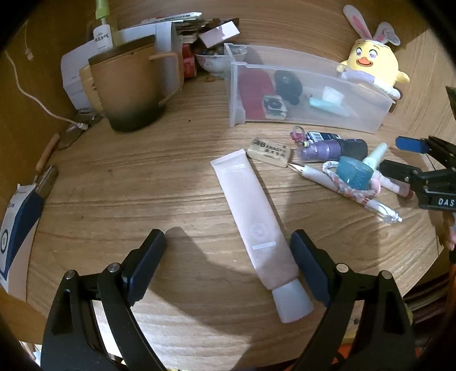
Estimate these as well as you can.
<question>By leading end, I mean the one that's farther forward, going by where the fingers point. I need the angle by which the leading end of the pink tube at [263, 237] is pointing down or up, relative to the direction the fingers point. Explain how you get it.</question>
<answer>Ends: upper [226, 154]; lower [297, 320]
Axis, lower to upper (right, down, forward): (-0.30, -0.77, 0.57)
Fingers: (-0.01, -0.27, 0.96)
Result: 38 degrees up</answer>
